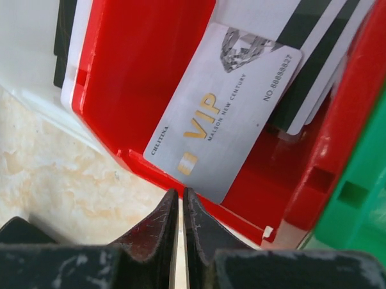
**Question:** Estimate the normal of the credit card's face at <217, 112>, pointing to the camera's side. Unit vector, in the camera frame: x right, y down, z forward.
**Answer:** [-0.38, -0.14, -0.92]

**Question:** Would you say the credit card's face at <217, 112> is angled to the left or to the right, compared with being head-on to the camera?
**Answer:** to the left

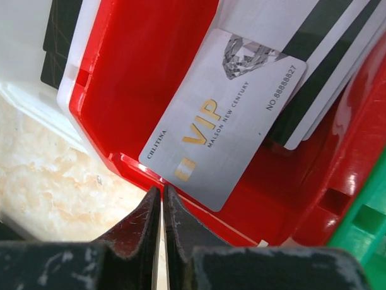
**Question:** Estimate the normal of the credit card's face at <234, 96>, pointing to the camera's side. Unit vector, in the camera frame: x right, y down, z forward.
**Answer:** [-0.20, -0.19, -0.96]

